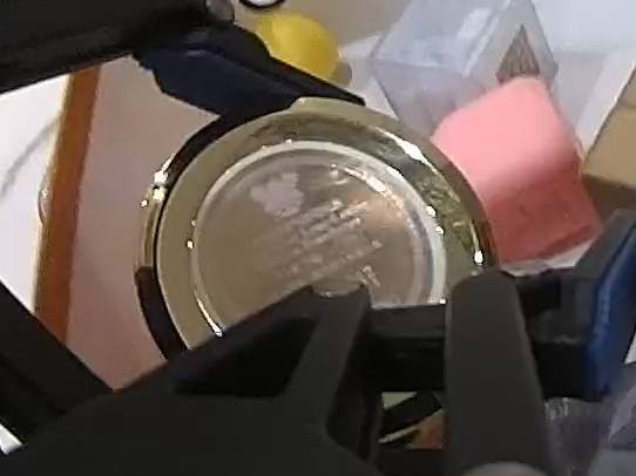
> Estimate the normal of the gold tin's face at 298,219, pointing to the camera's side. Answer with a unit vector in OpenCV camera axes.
x=0.06, y=-0.34, z=-0.94
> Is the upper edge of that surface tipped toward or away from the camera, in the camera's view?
away
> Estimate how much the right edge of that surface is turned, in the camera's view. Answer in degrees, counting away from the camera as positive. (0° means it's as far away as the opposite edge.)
2
